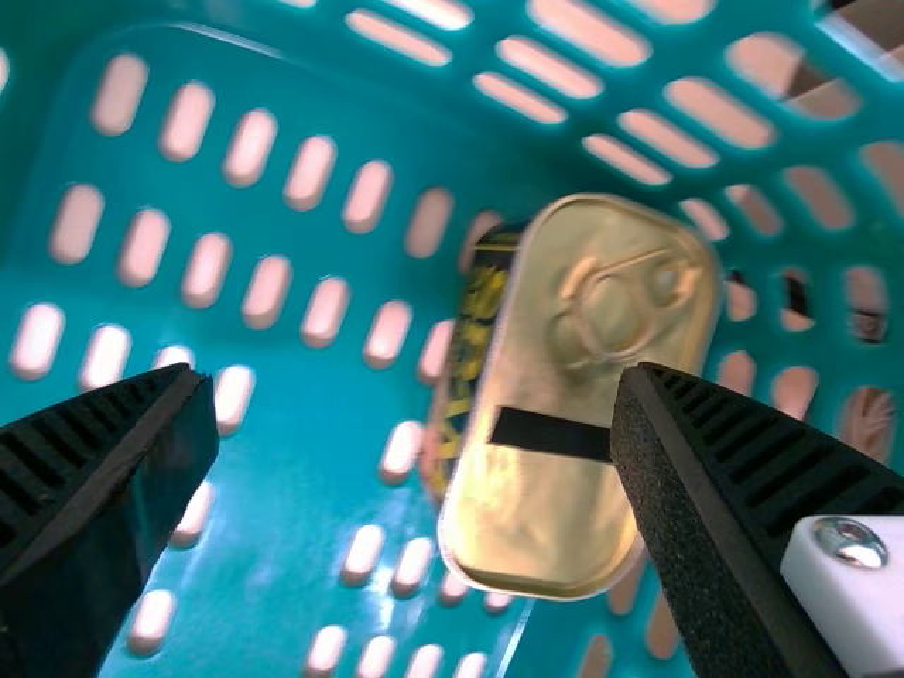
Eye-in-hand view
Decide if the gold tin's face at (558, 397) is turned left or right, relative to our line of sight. Right.
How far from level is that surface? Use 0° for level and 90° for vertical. 3°.
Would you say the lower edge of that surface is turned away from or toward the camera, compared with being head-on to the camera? Away from the camera.
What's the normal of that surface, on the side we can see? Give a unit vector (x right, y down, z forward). x=0.19, y=0.15, z=-0.97
